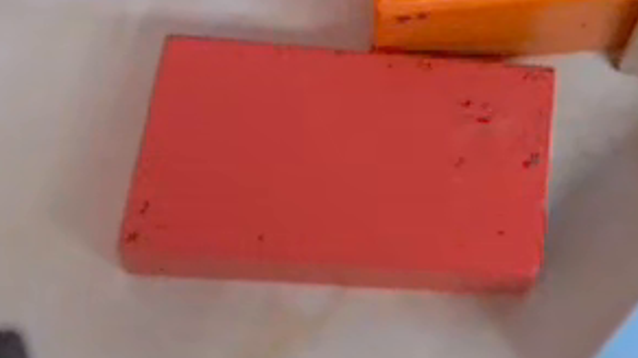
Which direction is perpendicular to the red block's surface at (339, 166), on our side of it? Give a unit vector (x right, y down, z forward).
[-0.01, -0.18, -0.98]
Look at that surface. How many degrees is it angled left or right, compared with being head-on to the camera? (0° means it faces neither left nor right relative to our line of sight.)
0°.
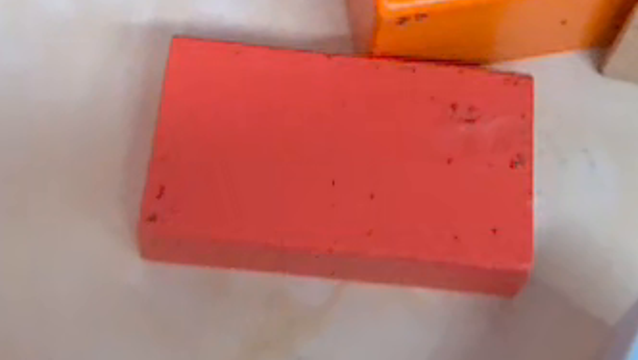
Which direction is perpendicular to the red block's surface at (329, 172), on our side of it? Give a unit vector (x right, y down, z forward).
[0.04, -0.23, -0.97]
